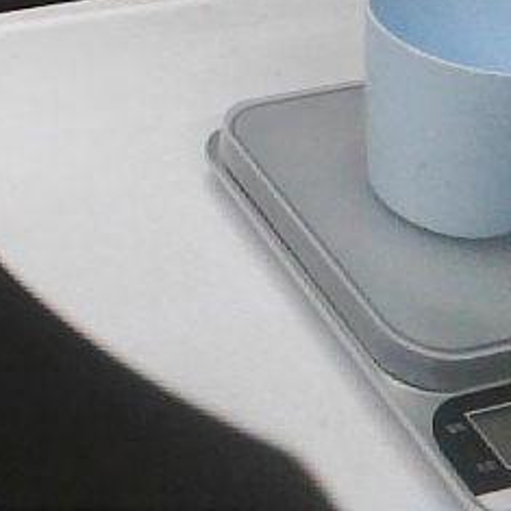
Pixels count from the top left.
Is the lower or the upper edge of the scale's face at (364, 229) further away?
the upper edge

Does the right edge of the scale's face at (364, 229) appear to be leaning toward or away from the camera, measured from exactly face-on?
away from the camera

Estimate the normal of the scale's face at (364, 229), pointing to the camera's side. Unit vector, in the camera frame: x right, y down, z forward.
x=0.07, y=-0.71, z=-0.70

